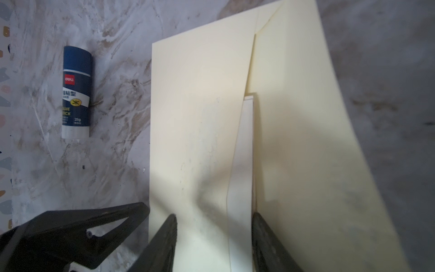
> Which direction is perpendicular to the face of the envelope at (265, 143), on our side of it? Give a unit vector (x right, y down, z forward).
x=-0.44, y=0.03, z=-0.90
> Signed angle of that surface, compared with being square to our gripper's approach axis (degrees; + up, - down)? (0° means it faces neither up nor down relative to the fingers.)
26
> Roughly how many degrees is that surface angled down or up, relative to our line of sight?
down by 4°
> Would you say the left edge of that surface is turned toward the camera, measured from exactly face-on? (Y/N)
N
